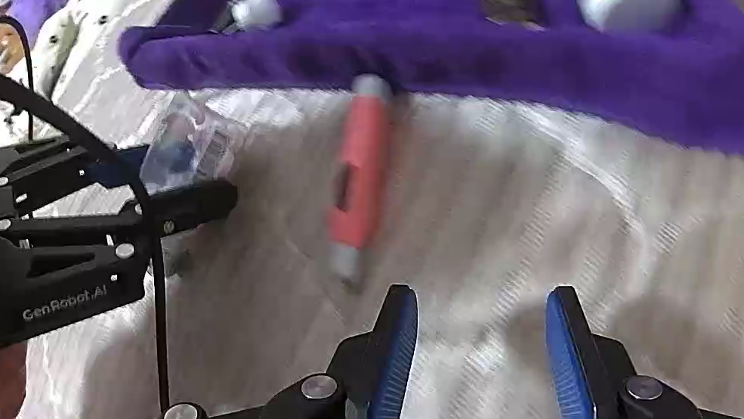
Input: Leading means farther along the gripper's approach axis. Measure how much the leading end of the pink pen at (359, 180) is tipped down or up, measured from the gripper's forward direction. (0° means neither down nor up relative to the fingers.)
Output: up by 49 degrees
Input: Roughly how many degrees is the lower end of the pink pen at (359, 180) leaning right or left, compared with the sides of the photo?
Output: left by 9 degrees
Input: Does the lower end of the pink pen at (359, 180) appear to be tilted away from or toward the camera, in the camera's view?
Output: toward the camera
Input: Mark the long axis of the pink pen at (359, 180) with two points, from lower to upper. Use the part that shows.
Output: (344, 284) and (378, 76)
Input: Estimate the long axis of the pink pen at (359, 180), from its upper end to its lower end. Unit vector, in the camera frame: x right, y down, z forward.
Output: (-0.13, 0.92, -0.37)
